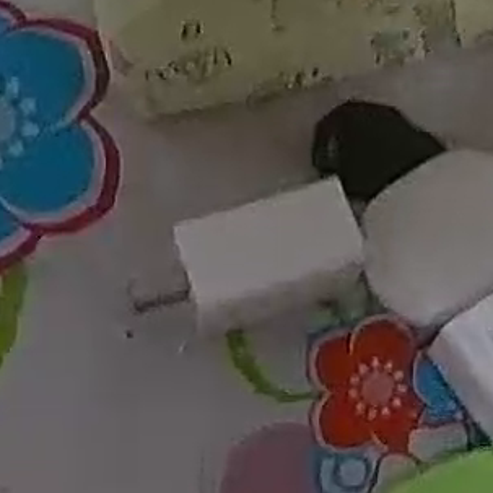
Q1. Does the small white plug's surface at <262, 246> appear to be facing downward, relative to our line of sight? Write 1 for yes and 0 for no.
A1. 0

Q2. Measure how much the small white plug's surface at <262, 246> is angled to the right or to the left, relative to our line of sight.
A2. Right by 3°

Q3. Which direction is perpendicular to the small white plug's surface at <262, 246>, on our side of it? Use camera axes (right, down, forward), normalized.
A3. (0.03, -0.30, -0.95)

